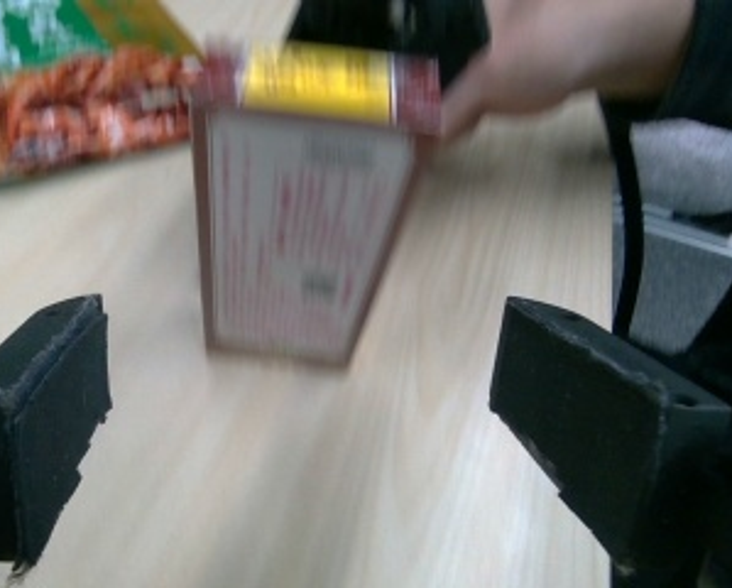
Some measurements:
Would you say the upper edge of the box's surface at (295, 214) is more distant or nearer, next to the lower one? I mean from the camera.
nearer

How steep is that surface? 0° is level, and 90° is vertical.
89 deg

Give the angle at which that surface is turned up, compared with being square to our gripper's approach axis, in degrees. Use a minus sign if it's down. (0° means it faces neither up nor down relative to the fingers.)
-33

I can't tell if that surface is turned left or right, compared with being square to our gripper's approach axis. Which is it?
left

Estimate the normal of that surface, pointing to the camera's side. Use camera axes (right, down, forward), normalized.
x=0.01, y=0.77, z=-0.64

